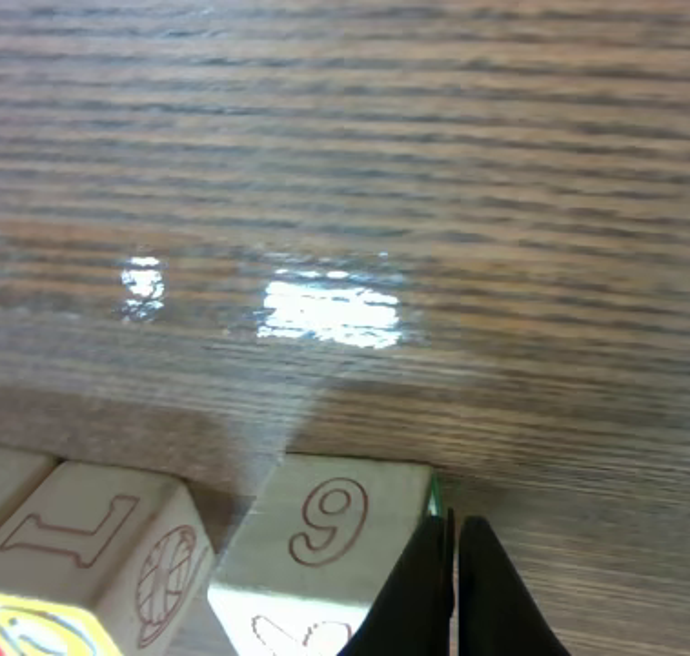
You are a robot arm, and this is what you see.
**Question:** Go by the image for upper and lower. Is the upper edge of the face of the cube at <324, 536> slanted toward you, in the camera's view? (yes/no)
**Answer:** No

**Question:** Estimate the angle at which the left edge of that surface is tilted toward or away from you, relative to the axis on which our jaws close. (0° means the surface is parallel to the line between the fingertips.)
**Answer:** 5 degrees away from me

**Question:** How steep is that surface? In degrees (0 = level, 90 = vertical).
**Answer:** 88 degrees

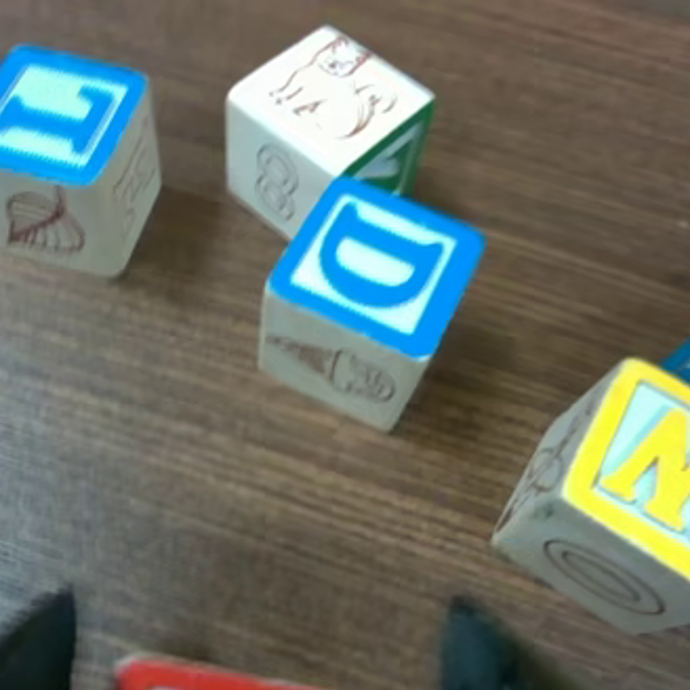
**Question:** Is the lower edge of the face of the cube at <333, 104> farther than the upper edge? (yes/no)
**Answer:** No

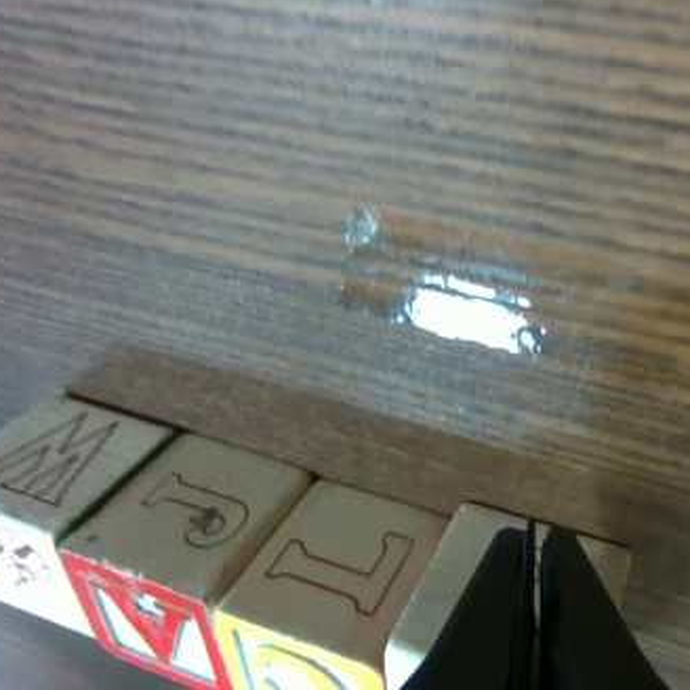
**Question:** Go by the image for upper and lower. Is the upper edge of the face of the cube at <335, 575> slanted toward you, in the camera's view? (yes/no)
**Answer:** No

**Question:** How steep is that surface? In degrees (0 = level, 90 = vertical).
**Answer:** 87 degrees

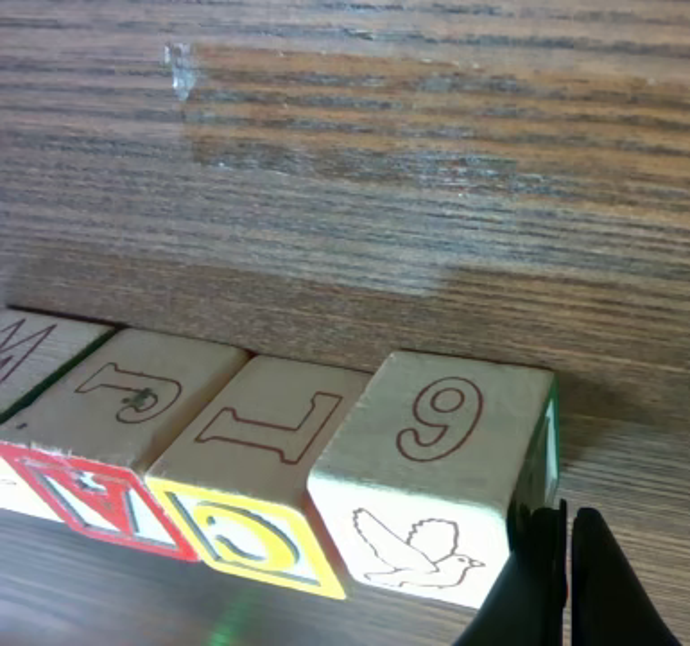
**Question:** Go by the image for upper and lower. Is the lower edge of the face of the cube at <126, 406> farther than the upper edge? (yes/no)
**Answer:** No

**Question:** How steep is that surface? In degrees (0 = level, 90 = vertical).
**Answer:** 88 degrees

